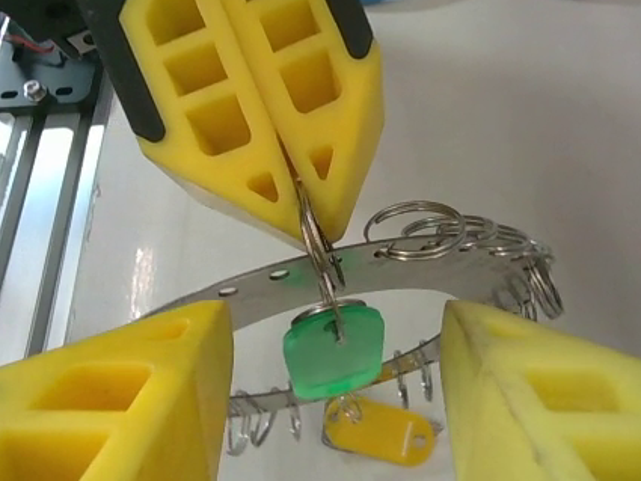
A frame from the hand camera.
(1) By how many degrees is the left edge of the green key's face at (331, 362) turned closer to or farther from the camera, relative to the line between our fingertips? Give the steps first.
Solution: Normal (right, down, forward): (0.00, 0.62, -0.79)
Line between the fingertips: (1.00, 0.01, -0.02)
Result: Closer to the camera by 1 deg
